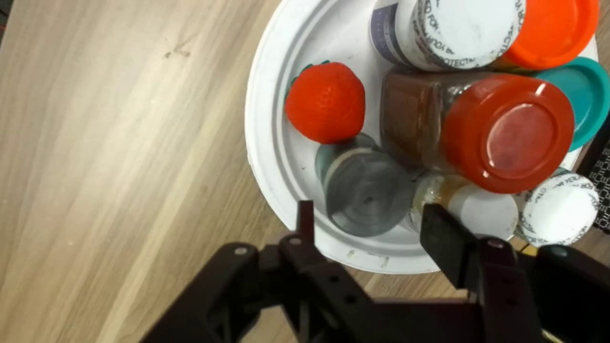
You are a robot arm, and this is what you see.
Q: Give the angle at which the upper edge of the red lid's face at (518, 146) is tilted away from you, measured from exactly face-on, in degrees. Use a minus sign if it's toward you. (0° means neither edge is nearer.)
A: -20
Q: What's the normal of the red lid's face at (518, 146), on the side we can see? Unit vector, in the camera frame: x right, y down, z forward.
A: (0.07, 0.34, -0.94)
